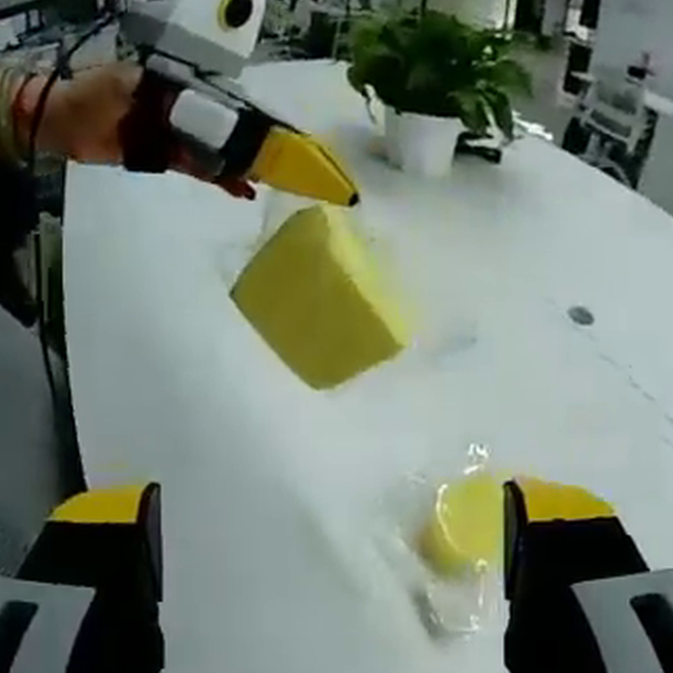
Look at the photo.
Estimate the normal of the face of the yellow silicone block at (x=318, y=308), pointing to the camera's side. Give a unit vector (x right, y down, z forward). [-0.35, 0.42, -0.84]
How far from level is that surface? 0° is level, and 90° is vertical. 74 degrees
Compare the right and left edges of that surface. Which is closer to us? The right edge
